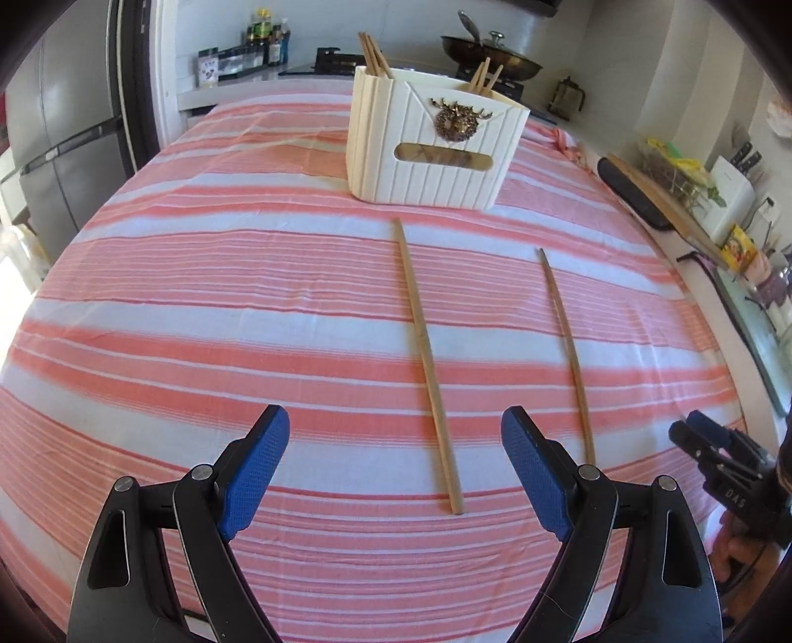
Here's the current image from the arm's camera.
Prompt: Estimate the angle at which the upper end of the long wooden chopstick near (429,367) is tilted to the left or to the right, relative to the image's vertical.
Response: 12 degrees left

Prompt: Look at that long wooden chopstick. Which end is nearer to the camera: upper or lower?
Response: Lower

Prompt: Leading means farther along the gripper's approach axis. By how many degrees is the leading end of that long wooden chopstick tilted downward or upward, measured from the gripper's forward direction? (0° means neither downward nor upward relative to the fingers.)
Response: 40 degrees up

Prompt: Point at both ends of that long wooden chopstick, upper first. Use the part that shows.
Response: (396,218) and (457,515)

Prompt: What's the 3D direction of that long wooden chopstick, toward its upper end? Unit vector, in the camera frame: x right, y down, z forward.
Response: [-0.13, -0.81, 0.57]

